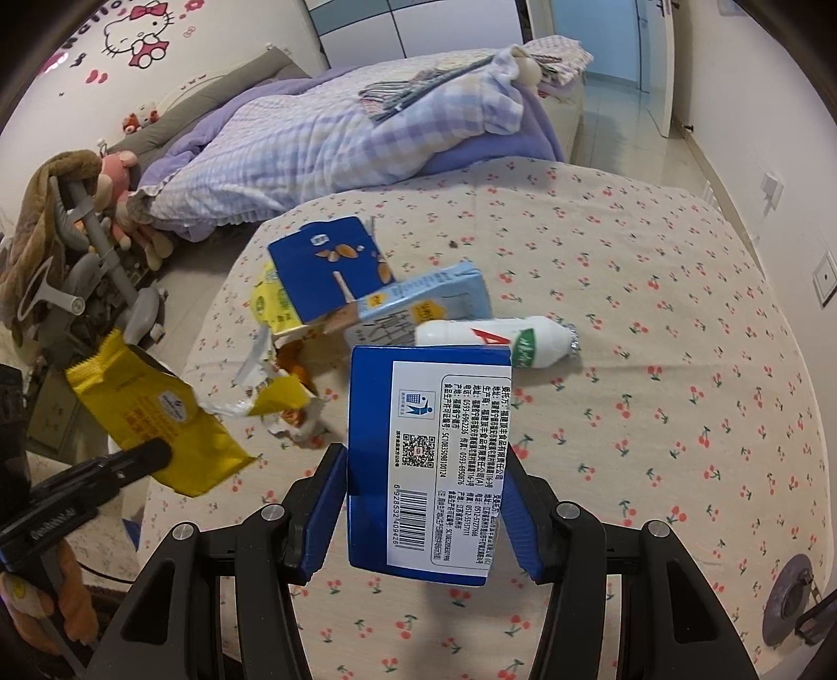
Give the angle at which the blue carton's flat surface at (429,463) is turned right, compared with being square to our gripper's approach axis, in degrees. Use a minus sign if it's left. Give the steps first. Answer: Normal (right, down, forward): x=-0.28, y=-0.12, z=-0.95
Fingers: x=0.01, y=-0.17, z=0.99
Result: -17
